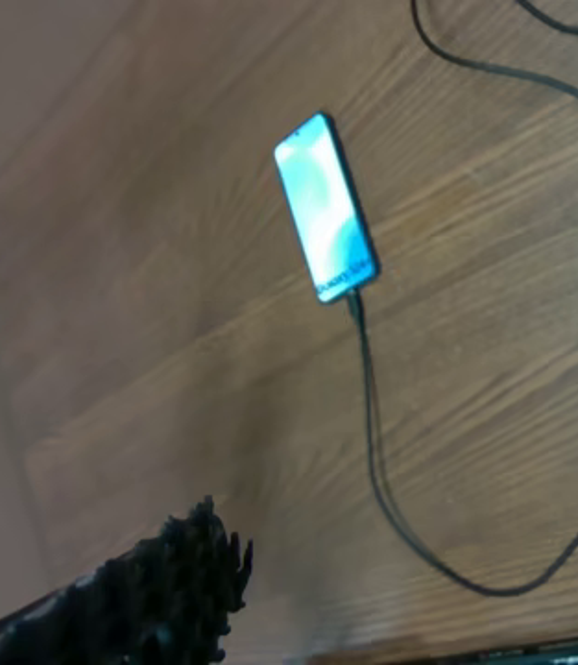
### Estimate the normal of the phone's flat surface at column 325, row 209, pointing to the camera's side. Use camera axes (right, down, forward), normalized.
x=-0.78, y=0.07, z=-0.62

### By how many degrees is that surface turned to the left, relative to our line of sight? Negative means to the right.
49

